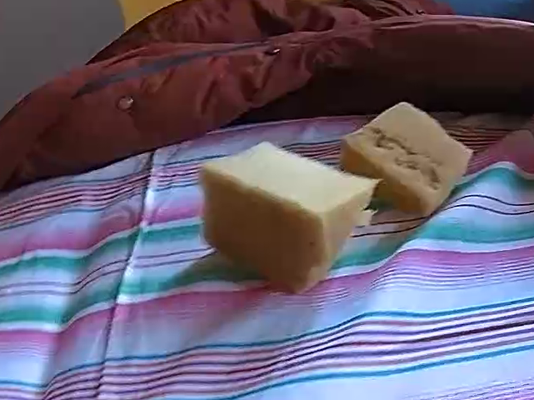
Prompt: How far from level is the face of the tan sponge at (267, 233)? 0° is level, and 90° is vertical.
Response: 84°.

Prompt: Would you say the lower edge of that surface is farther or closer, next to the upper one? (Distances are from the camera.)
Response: Farther.

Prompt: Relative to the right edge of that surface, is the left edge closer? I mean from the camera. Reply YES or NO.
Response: NO

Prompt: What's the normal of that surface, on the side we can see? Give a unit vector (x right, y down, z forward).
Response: (-0.58, 0.47, -0.67)

